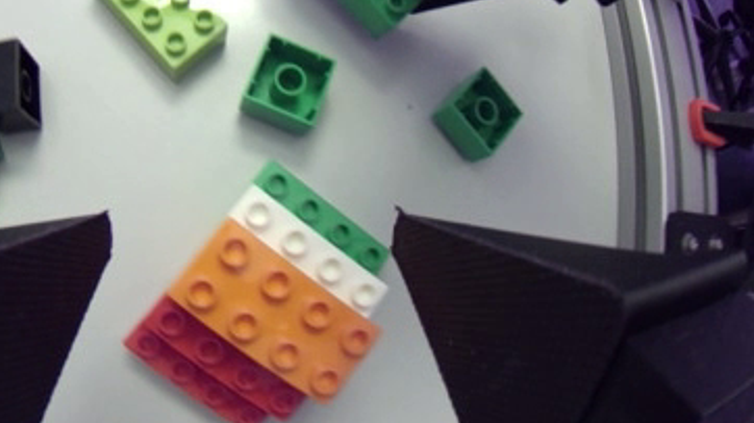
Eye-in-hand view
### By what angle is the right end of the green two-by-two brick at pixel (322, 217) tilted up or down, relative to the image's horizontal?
Down by 38°.

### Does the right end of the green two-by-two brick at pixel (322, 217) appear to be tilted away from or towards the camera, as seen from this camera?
Away.

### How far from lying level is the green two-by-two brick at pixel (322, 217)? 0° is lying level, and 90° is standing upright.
0°.

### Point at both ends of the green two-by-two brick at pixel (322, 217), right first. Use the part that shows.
(383, 264) and (262, 169)

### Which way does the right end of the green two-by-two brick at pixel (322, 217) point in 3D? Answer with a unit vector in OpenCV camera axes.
[0.76, 0.60, 0.26]

